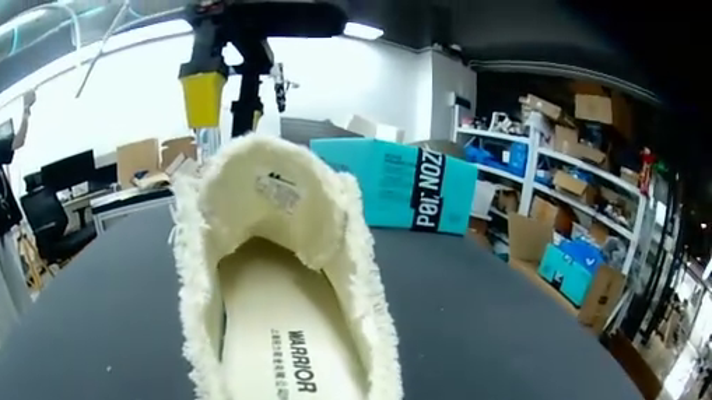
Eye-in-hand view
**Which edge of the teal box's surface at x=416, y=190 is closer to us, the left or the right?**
Left.

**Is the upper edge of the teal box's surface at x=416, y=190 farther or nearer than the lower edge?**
Nearer.

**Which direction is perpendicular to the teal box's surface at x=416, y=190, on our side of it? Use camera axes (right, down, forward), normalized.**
(0.39, 0.20, -0.90)

